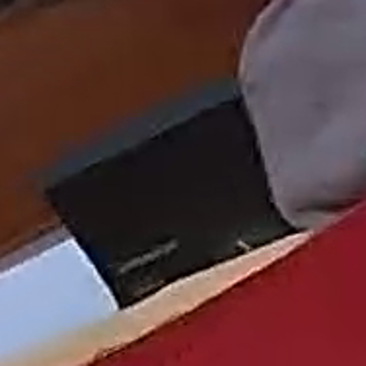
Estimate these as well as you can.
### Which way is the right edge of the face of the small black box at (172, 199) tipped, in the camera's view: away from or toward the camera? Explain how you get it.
Normal (right, down, forward): [-0.26, 0.42, -0.87]
Result: Toward.

